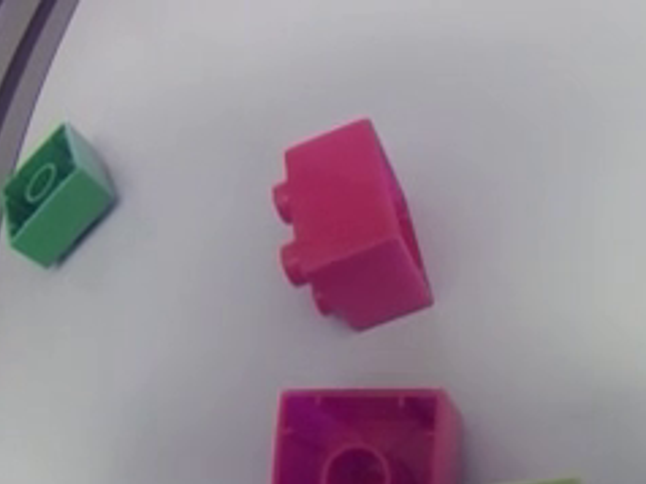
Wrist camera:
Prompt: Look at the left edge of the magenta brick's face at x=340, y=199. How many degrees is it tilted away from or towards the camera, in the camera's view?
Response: Away by 24°.

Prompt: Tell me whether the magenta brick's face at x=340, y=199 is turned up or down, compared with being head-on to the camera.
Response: Up.

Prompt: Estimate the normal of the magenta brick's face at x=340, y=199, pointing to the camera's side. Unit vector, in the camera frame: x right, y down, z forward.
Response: (-0.37, -0.46, -0.80)

